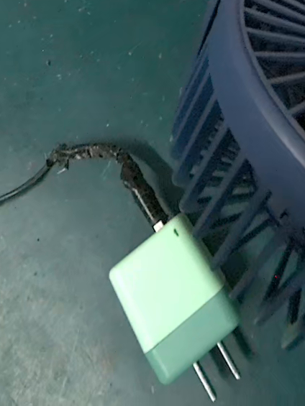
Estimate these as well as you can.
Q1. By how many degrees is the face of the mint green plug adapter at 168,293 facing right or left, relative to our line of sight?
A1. Left by 4 degrees

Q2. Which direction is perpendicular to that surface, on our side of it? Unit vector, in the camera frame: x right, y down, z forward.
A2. x=-0.09, y=-0.05, z=-0.99

